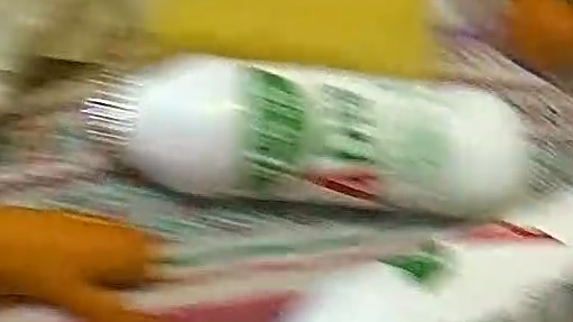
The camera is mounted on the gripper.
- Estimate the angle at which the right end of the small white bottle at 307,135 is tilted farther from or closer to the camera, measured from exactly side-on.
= 7° farther
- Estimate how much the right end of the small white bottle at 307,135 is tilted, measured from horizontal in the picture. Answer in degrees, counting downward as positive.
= 7
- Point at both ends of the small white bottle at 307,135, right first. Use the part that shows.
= 528,169 and 85,117
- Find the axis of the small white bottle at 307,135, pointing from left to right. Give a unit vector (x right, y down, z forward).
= x=0.99, y=0.11, z=0.08
